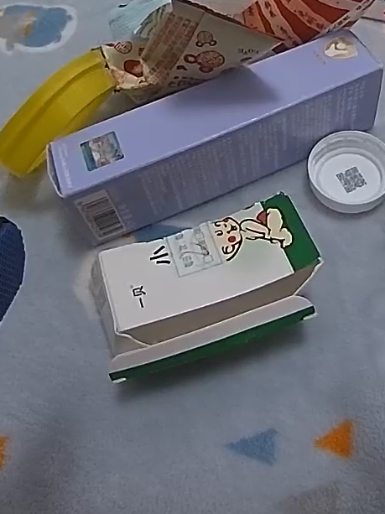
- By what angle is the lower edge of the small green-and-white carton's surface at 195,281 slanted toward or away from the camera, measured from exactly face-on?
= Toward by 26°.
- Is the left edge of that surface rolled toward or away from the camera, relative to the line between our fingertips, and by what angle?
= Away by 5°.
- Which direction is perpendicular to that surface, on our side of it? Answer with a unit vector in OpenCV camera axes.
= (-0.14, -0.48, -0.87)
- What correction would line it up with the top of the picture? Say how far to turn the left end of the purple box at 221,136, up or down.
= Turn it up by 23°.
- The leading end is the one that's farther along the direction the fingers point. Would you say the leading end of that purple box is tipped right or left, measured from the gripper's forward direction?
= Right.
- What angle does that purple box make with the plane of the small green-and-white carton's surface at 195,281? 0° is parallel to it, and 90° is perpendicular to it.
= 3°.
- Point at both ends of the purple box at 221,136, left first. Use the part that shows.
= 61,203 and 381,66
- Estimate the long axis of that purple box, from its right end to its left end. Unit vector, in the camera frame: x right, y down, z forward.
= (-0.91, 0.41, -0.01)
